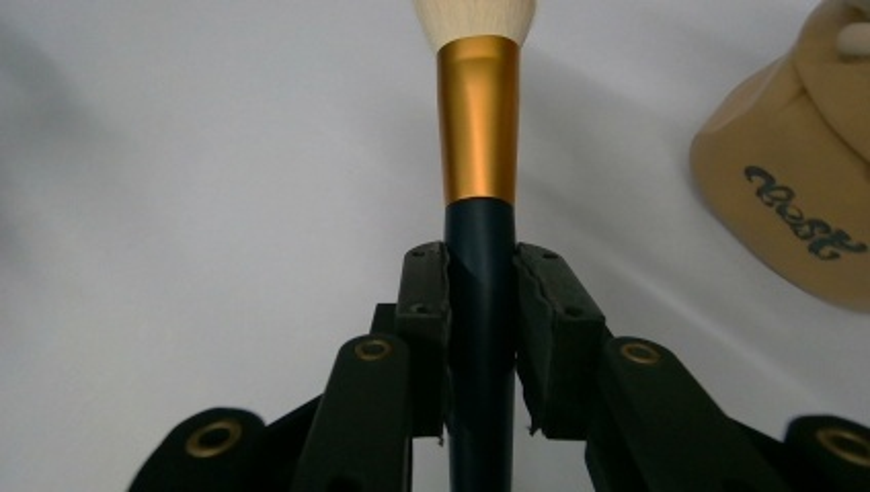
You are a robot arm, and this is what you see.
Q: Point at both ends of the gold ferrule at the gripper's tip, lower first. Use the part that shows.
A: (x=482, y=204) and (x=477, y=37)
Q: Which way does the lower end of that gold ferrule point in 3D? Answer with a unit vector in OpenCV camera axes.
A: (0.02, 1.00, 0.00)
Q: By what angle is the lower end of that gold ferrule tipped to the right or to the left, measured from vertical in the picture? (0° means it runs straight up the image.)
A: Right by 1°.
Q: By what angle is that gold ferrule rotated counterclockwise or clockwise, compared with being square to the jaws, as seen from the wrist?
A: CCW by 2°.
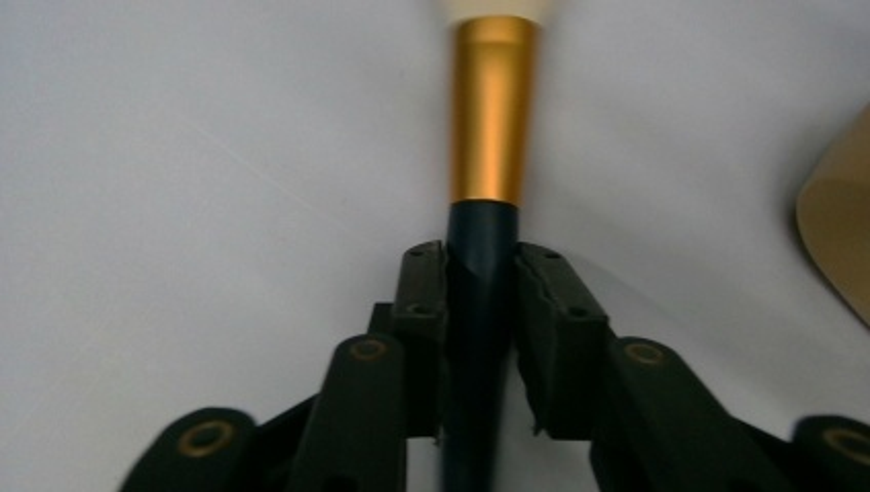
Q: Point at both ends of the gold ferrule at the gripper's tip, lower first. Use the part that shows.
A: (x=484, y=204) and (x=498, y=16)
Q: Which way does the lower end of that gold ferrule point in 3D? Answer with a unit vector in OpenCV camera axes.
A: (-0.08, 1.00, -0.01)
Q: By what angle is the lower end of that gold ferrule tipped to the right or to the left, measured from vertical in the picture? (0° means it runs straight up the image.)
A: Left by 4°.
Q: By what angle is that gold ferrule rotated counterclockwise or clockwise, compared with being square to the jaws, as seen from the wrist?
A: CW by 5°.
